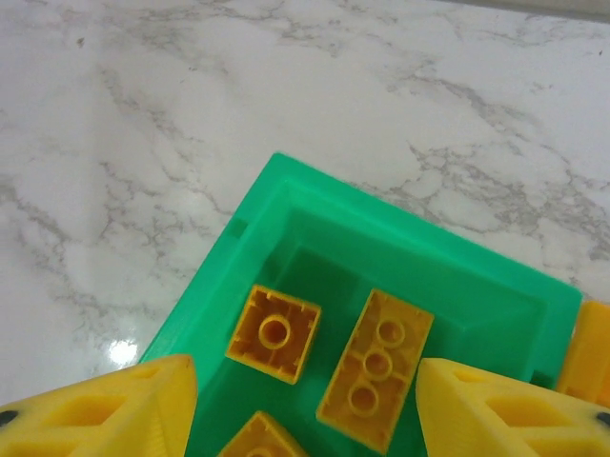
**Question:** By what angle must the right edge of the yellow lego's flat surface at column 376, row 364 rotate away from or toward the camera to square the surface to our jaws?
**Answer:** turn it away from the camera by 5 deg

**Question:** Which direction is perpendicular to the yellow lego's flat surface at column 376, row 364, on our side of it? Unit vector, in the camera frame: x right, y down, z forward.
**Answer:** [-0.09, -0.37, -0.92]

